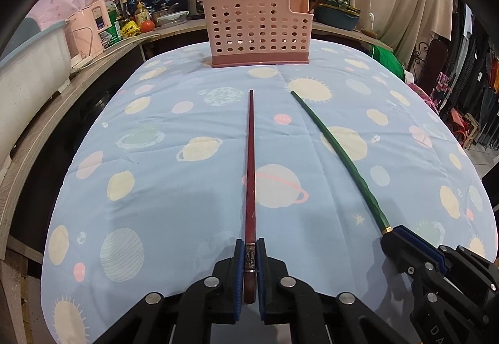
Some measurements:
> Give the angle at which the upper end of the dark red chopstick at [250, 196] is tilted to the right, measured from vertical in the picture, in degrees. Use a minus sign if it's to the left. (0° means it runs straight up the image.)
0
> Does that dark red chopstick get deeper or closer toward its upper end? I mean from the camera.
deeper
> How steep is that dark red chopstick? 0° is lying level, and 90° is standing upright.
2°
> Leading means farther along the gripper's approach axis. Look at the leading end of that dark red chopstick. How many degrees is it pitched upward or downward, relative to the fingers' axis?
42° up
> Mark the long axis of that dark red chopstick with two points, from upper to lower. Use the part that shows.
[251, 89] and [249, 303]
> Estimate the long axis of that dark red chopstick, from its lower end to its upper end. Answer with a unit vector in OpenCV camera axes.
(0.01, -0.77, 0.64)
